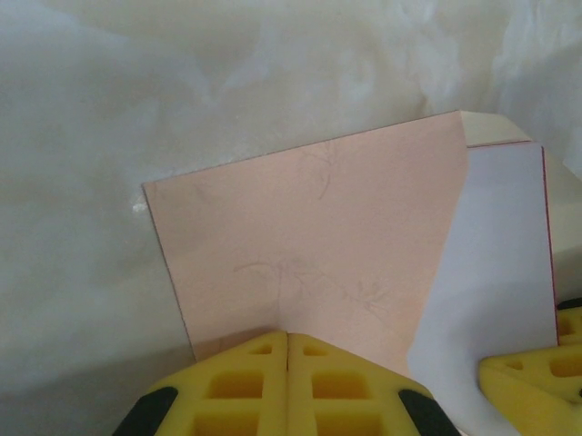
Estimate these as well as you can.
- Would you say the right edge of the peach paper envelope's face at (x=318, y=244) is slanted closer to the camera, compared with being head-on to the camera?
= No.
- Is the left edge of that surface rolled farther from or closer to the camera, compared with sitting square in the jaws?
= Closer to the camera.
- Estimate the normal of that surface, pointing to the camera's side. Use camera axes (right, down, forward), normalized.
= [0.52, 0.04, -0.85]
